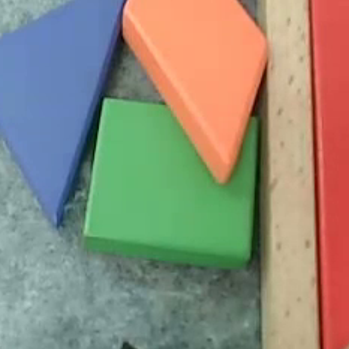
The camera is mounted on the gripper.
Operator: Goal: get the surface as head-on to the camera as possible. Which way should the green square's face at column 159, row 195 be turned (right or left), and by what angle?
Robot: turn it left by 9 degrees
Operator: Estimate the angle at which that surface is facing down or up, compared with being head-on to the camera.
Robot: up by 22 degrees
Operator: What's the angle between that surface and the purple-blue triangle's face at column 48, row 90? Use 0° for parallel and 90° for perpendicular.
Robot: 4 degrees
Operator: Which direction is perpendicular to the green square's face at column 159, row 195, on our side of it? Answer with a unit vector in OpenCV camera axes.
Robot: (0.16, -0.40, -0.90)
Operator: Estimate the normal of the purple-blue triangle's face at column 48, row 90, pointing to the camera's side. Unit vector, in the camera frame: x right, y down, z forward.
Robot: (0.11, -0.35, -0.93)
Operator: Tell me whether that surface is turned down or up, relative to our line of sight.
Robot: up
